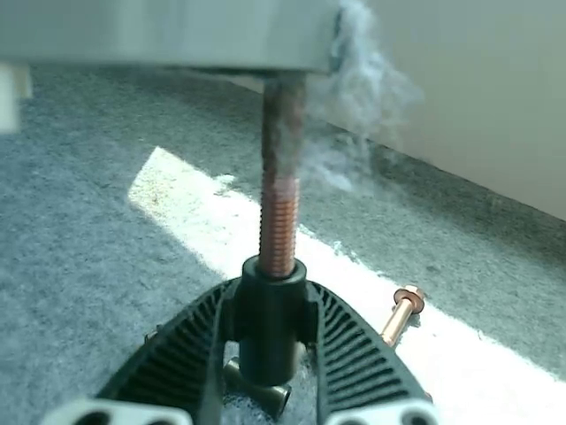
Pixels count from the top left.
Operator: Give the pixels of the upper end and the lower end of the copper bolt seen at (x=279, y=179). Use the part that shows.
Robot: (x=282, y=76) and (x=276, y=276)
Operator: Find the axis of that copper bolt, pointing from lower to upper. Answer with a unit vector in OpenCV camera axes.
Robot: x=0.03, y=-0.95, z=-0.30
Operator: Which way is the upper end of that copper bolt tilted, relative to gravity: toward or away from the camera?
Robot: away
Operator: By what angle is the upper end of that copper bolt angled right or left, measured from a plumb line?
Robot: 6° left
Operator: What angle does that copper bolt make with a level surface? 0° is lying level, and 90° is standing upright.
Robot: 71°
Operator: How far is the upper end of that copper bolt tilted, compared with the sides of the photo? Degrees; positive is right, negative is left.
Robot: 2
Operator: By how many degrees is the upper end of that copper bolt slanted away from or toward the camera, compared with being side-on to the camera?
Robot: 14° toward
